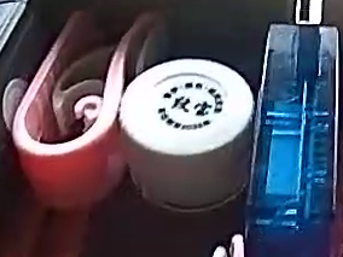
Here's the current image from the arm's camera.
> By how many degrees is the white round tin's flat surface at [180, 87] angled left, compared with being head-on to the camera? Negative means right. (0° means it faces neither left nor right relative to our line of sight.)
7
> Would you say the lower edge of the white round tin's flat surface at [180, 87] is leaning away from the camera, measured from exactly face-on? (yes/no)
No
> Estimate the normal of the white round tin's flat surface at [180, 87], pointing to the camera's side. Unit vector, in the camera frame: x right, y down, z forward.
x=-0.09, y=-0.67, z=-0.73
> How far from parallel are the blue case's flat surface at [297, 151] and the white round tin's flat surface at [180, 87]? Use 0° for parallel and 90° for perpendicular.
3 degrees
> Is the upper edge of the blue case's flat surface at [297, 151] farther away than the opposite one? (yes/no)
Yes
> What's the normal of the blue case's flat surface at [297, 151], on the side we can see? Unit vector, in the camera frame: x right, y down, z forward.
x=-0.12, y=-0.64, z=-0.76
